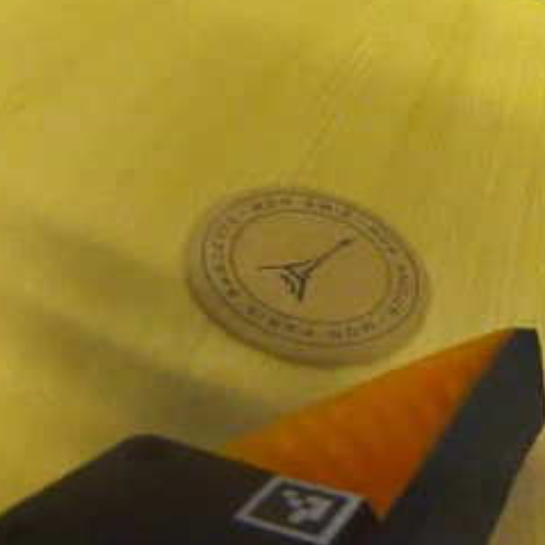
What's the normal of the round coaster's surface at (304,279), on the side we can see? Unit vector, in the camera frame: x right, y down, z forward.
[0.10, -0.60, -0.79]
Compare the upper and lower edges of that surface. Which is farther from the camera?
upper
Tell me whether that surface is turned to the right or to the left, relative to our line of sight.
right
